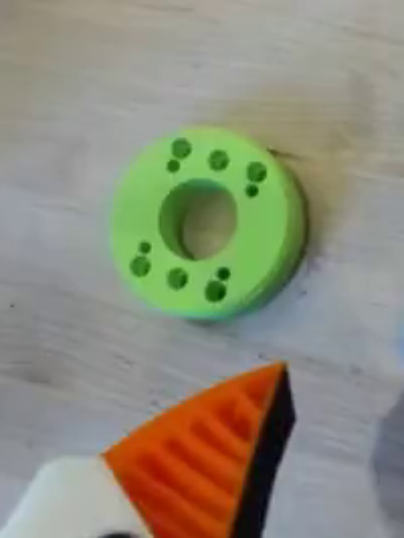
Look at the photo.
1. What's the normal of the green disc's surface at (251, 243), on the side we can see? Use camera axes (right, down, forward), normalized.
[-0.43, -0.17, -0.89]
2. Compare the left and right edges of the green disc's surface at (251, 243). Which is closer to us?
right
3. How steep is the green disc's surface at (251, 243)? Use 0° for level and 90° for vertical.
0°
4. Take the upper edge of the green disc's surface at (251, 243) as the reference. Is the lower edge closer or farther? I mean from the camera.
closer
